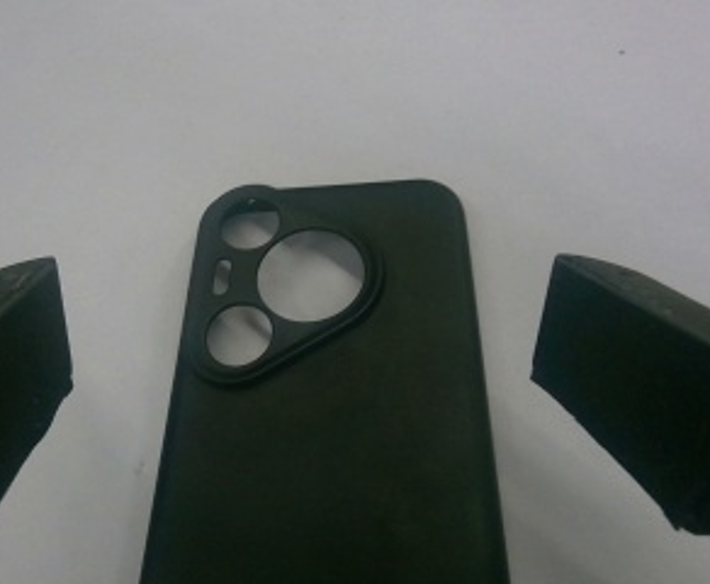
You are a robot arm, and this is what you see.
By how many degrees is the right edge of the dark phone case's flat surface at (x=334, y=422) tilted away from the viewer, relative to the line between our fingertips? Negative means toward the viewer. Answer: -11
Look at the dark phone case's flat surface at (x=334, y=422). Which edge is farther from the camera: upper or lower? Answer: upper
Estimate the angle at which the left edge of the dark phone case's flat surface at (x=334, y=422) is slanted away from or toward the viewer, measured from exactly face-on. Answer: away by 4°
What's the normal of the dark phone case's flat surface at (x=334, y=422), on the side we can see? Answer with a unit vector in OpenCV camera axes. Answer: (-0.03, -0.49, -0.87)
